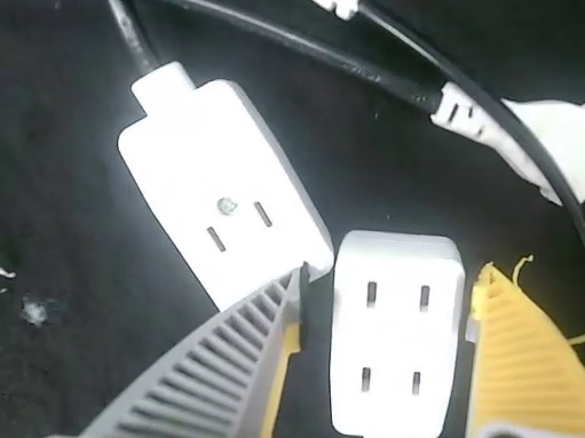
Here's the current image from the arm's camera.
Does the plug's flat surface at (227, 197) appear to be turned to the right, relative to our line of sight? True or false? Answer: false
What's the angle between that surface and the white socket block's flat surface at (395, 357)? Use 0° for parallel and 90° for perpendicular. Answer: 8 deg
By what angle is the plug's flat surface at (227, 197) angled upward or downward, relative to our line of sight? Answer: downward by 16 deg
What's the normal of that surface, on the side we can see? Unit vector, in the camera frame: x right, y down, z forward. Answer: (-0.11, 0.31, -0.95)
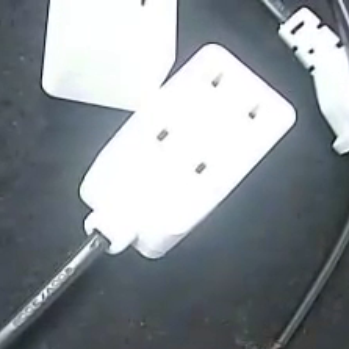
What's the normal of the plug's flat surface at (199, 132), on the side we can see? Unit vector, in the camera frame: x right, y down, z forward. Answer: (0.37, -0.44, -0.82)
